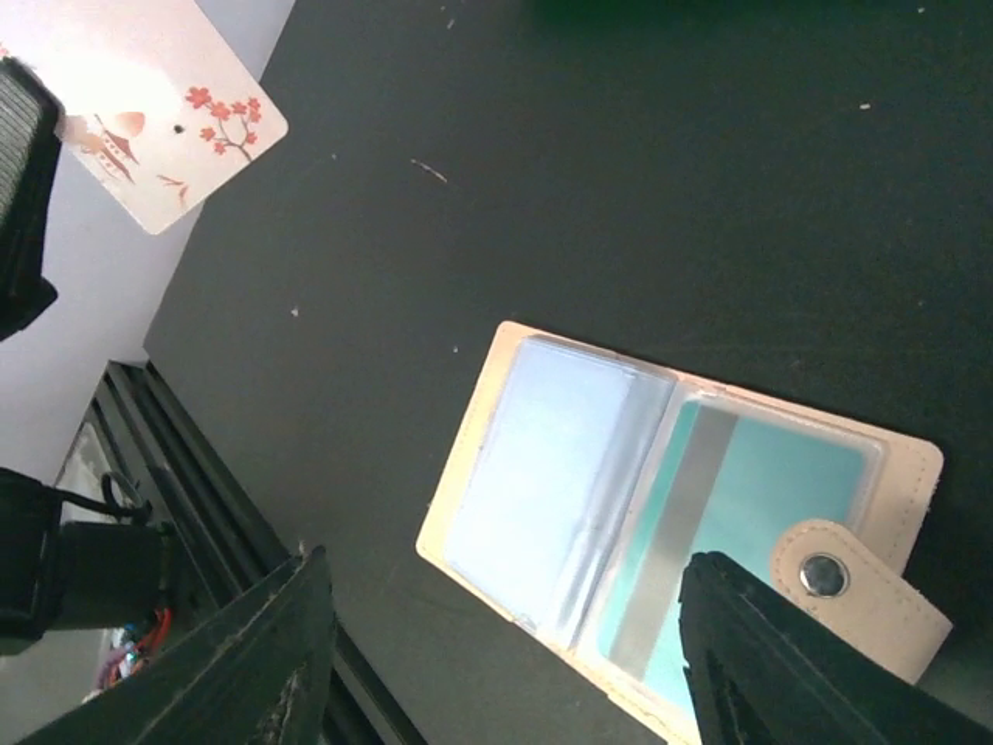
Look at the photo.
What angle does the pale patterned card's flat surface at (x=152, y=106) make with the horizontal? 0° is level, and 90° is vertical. 64°
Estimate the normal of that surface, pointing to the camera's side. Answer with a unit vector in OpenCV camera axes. (0.11, 0.46, -0.88)
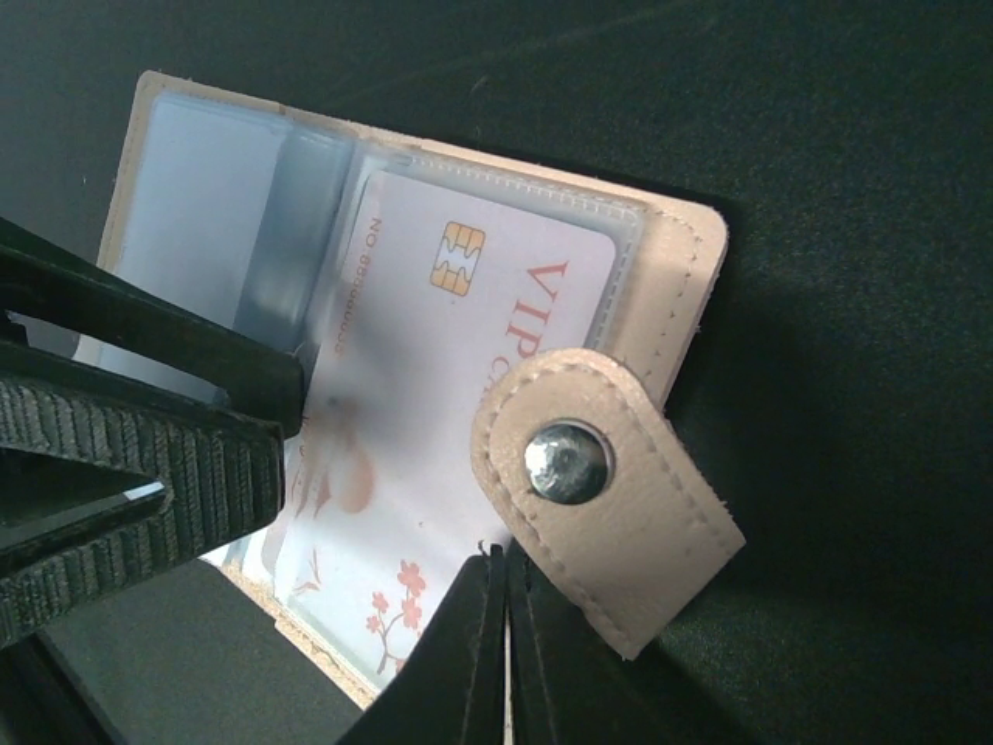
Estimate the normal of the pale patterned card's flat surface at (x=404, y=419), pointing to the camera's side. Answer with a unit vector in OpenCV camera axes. (-0.53, -0.03, -0.85)
